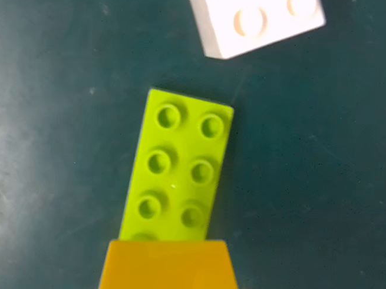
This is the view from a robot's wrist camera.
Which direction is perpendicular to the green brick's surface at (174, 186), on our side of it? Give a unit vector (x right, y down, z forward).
[0.16, 0.19, -0.97]
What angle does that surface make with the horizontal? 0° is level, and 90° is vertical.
0 deg
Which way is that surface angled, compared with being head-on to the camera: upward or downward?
down
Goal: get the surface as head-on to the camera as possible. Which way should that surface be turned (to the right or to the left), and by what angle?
turn it 7 deg left
